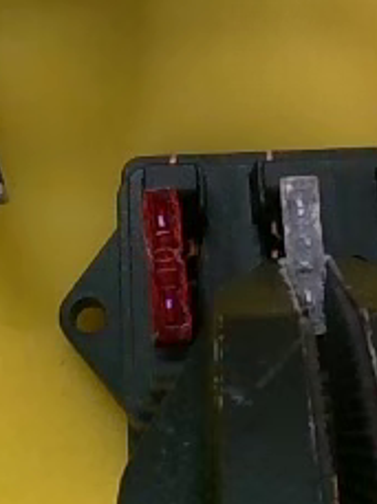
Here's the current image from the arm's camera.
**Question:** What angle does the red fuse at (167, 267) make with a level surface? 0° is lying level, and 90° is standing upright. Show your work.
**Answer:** Ends: lower (175, 345); upper (160, 189)
Axis, upper to lower (right, down, forward): x=0.10, y=0.95, z=-0.29
Up: x=0.00, y=-0.31, z=-0.95
Result: 1 degree

